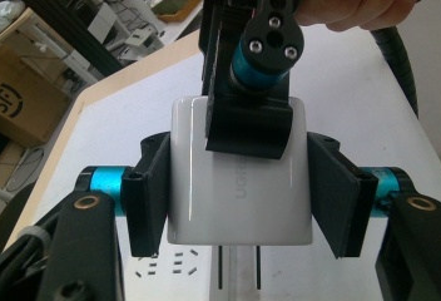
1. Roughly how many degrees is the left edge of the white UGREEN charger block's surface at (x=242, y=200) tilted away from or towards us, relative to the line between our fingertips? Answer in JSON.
{"direction": "towards", "degrees": 1}
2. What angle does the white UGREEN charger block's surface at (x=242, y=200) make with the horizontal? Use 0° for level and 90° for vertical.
41 deg.
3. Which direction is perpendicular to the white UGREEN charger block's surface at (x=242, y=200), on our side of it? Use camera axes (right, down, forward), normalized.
(0.04, -0.15, -0.99)
